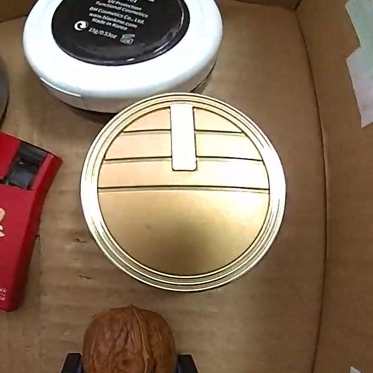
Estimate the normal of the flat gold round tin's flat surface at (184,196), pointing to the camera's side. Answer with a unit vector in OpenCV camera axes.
(0.05, -0.19, -0.98)
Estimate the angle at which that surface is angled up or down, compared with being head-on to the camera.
9° up
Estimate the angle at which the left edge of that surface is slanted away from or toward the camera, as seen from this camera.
3° toward the camera
